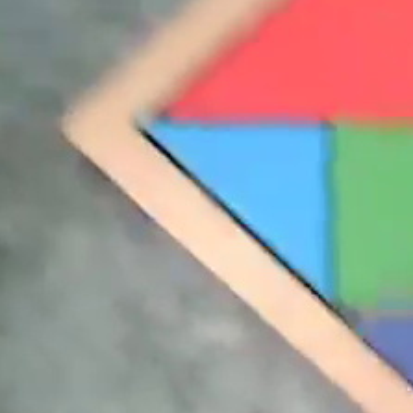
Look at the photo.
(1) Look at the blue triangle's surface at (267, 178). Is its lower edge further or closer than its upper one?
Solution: Closer.
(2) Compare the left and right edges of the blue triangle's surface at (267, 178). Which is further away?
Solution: Left.
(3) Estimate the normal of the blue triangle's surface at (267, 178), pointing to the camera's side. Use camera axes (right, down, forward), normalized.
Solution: [-0.22, -0.11, -0.97]
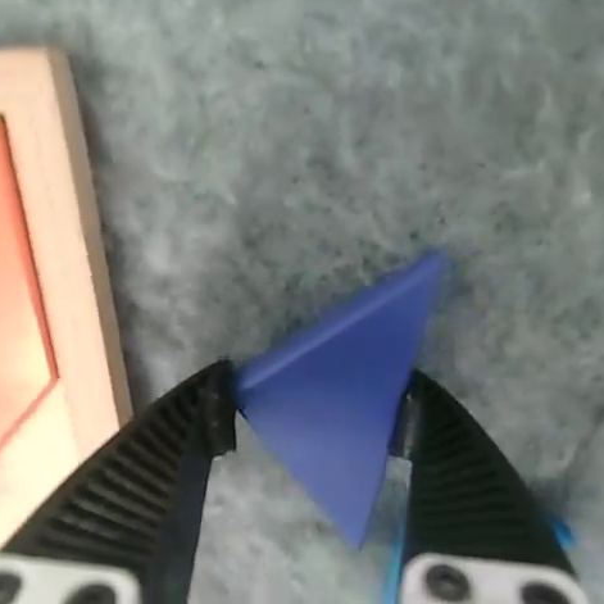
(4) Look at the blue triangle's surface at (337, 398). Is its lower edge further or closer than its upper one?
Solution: Further.
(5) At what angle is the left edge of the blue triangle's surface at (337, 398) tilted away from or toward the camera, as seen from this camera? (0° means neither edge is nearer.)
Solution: Toward by 3°.
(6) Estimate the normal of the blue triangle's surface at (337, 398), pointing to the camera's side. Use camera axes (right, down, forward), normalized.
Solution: [-0.01, 0.38, -0.93]
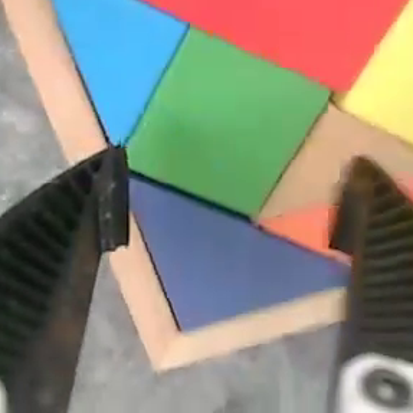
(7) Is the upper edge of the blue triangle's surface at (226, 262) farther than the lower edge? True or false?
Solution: False.
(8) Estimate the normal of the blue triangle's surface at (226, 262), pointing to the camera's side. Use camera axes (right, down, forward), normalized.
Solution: [0.13, 0.58, -0.80]
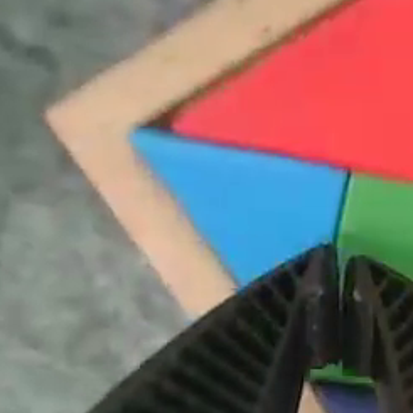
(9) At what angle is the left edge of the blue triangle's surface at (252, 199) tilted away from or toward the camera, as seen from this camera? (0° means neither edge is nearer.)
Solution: Away by 5°.
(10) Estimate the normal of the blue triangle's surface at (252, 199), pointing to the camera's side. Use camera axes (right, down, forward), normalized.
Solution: [-0.14, 0.28, -0.95]
